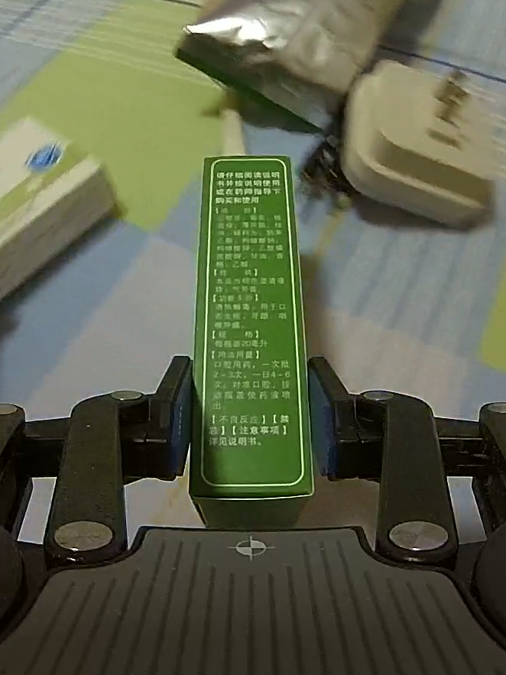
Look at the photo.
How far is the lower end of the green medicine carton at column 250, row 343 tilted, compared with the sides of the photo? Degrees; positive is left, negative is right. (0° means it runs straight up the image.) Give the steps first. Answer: Ends: lower column 249, row 529; upper column 252, row 157
Result: 0
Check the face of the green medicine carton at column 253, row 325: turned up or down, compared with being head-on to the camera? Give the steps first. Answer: Normal (right, down, forward): [-0.03, -0.43, -0.90]
Result: up
